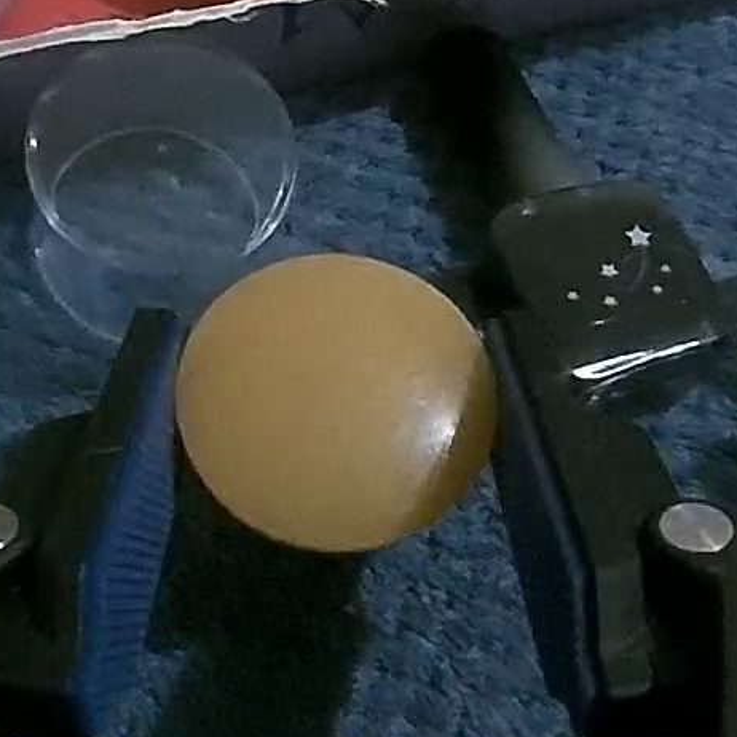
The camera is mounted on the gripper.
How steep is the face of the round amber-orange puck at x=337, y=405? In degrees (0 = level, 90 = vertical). 8 degrees
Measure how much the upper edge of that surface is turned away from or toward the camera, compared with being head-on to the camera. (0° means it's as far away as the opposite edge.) 17 degrees away
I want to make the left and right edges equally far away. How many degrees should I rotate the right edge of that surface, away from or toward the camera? turn it 4 degrees toward the camera
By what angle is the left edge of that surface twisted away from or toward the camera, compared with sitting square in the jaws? 3 degrees toward
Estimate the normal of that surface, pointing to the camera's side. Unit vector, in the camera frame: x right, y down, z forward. x=0.10, y=-0.32, z=-0.94
